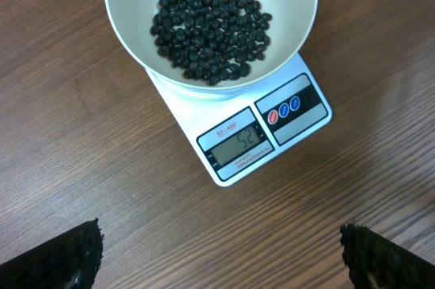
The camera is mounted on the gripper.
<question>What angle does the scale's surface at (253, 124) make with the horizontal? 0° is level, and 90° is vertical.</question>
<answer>7°</answer>
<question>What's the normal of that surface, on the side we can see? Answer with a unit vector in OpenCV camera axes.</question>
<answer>x=0.07, y=0.03, z=-1.00</answer>
